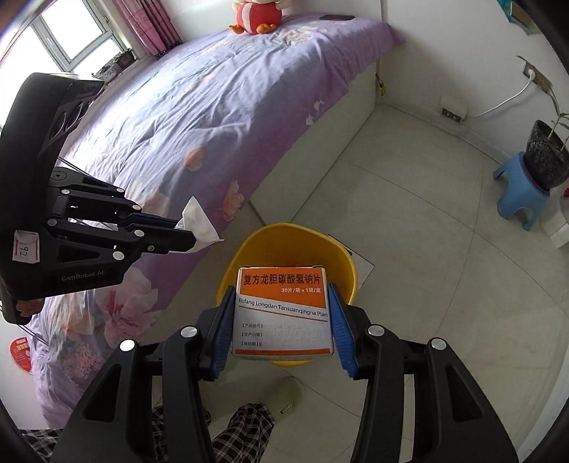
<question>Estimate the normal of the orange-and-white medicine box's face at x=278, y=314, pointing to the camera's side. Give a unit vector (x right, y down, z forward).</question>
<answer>(-0.02, -0.62, -0.78)</answer>
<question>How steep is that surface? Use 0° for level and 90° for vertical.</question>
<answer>18°</answer>
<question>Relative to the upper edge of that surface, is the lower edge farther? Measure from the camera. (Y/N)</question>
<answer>N</answer>
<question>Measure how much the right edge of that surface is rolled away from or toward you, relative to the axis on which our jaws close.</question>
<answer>1° toward</answer>
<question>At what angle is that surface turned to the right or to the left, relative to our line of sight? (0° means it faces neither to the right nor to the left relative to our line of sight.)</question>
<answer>2° left</answer>
